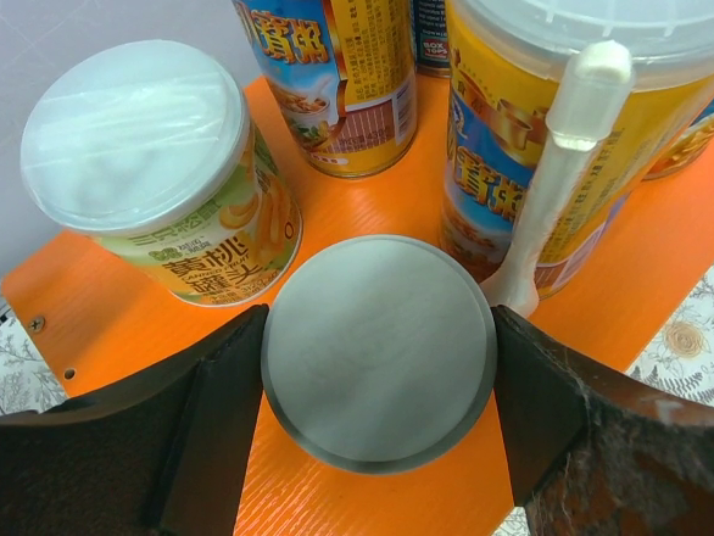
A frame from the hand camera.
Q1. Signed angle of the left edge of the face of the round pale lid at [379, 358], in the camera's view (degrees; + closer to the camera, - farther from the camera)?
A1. -6

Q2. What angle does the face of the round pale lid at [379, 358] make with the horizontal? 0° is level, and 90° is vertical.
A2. 5°

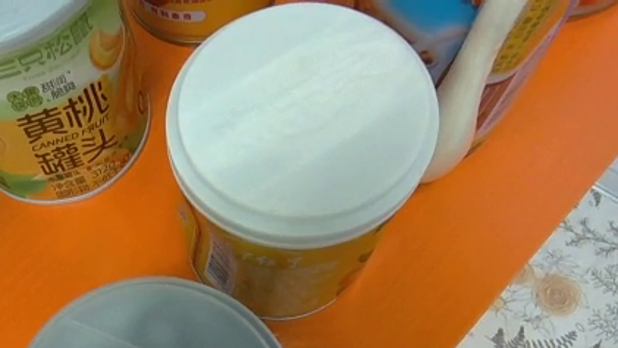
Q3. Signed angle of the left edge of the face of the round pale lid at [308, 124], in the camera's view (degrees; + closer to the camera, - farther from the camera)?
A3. 6

